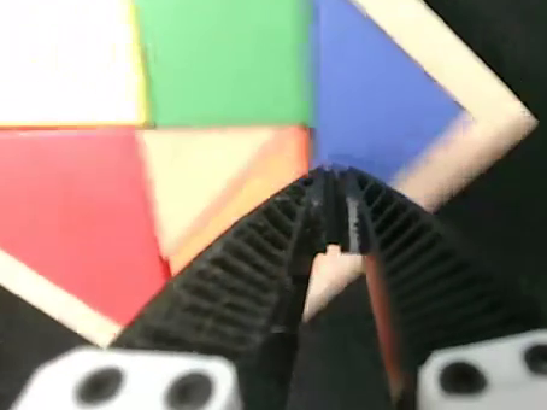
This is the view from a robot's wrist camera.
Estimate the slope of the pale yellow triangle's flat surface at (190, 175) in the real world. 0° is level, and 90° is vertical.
1 degree
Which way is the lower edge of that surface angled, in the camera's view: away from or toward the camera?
away from the camera
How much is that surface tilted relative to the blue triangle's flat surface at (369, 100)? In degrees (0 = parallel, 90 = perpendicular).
2 degrees
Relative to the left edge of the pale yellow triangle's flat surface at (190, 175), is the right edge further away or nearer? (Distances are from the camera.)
nearer
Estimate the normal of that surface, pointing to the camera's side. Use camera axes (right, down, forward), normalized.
(-0.15, 0.49, -0.86)
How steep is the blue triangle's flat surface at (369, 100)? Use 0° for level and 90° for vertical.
2 degrees
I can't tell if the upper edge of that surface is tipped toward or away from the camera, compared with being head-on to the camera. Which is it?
toward the camera
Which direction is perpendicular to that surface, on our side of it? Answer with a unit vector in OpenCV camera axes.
(-0.17, 0.51, -0.84)
